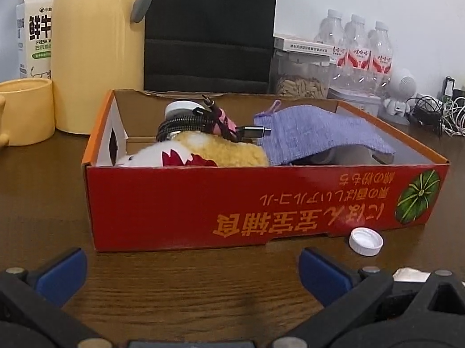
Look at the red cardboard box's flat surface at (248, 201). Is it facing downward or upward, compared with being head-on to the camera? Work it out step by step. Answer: Normal (right, down, forward): (0.25, 0.49, -0.83)
Result: Down.
